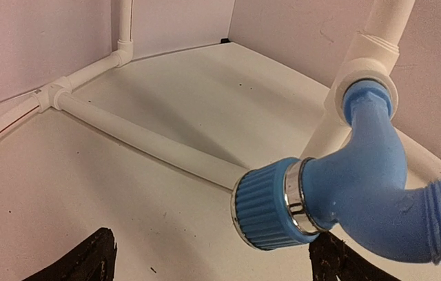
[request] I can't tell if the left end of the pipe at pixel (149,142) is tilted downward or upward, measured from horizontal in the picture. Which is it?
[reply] upward
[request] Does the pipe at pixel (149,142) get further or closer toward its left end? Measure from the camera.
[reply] further
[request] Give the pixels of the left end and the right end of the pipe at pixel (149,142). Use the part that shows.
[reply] (56,96) and (243,182)
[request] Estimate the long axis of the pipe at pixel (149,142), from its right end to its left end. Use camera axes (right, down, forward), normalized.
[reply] (-0.91, -0.35, 0.20)
